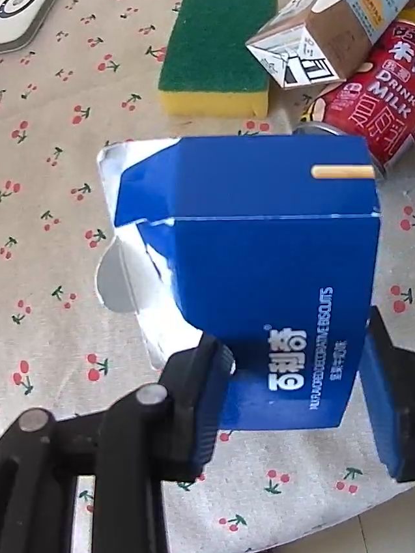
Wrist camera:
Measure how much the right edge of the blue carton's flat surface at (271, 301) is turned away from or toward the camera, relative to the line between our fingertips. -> 3 deg away
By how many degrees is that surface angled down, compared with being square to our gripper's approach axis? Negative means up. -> 12
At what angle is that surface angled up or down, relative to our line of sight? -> 40 deg down
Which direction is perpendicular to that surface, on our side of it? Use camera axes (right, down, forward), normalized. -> (-0.13, 0.59, -0.80)
